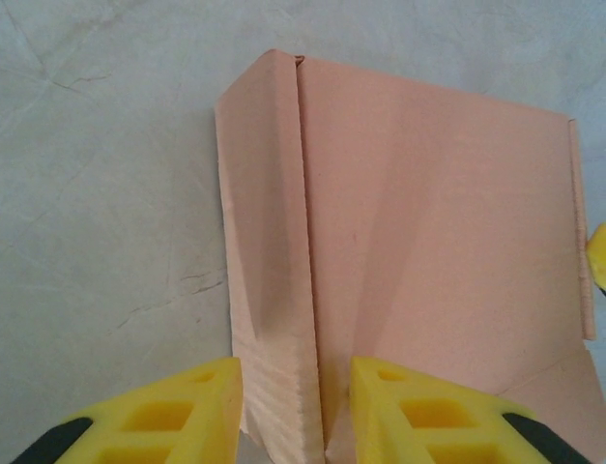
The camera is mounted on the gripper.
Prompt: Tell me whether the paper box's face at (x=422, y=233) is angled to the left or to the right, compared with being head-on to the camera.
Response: to the right

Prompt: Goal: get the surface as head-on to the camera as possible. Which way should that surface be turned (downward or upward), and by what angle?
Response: turn it 3° downward

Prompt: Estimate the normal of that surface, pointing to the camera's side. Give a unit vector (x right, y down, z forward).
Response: x=0.55, y=-0.03, z=-0.83

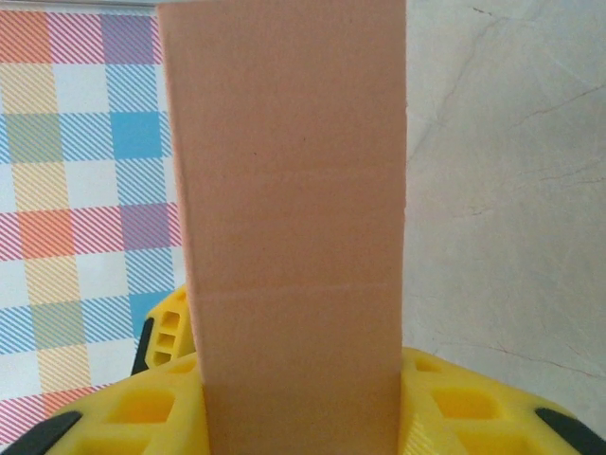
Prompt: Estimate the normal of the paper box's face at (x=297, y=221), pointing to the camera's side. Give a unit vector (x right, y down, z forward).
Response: x=0.05, y=0.20, z=-0.98

